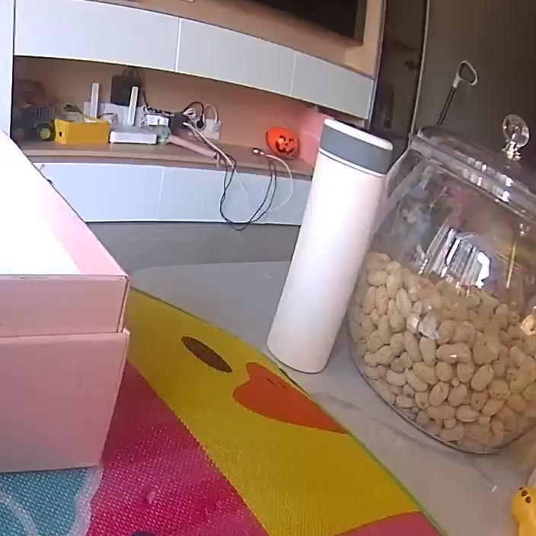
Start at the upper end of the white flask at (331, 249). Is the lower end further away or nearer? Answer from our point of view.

Further away.

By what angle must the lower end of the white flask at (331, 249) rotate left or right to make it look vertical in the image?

Turn it right by 15 deg.

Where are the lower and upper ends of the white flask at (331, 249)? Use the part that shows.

(293, 369) and (357, 127)

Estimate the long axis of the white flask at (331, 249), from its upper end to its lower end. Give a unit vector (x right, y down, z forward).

x=-0.26, y=0.91, z=0.33

